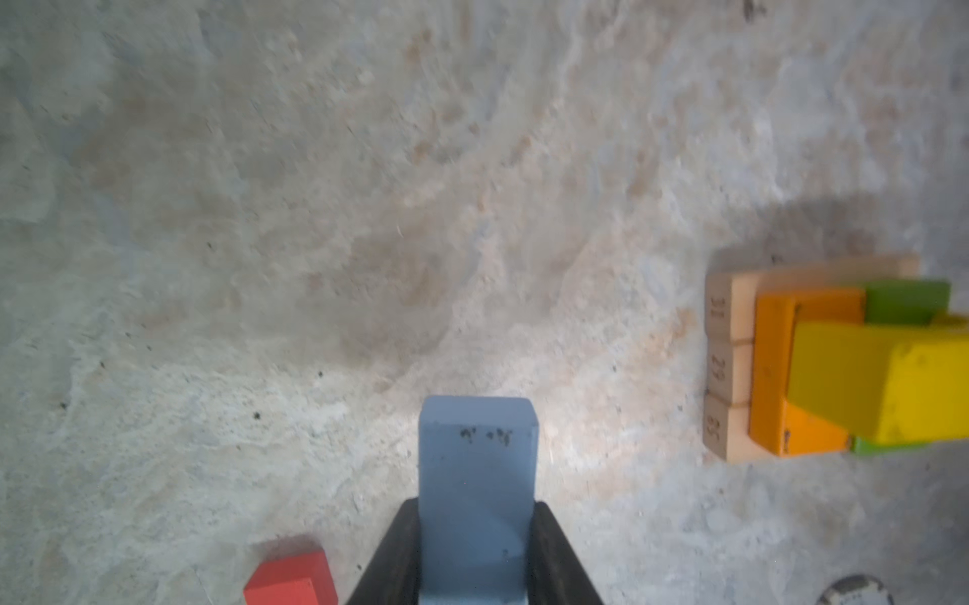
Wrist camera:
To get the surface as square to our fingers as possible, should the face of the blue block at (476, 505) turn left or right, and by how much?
turn it right by 1°
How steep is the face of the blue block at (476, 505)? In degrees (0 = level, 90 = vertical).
4°
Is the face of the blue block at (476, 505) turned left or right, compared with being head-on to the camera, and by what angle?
right by 1°
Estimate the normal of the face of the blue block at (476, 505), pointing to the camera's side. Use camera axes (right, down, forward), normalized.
[0.04, 0.07, -1.00]
